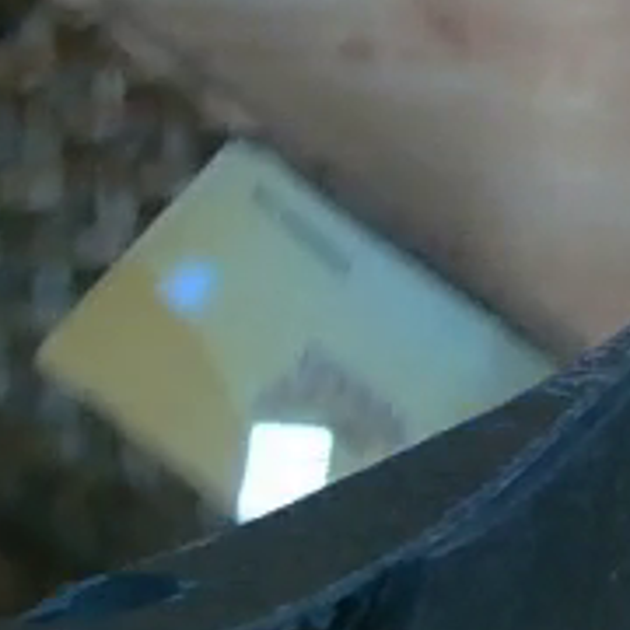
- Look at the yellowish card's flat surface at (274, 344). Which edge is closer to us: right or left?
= The right edge
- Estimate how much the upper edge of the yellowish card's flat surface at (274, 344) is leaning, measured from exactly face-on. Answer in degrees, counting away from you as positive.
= 1
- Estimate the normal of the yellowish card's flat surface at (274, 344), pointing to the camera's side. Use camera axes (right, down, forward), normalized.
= x=-0.12, y=-0.03, z=-0.99
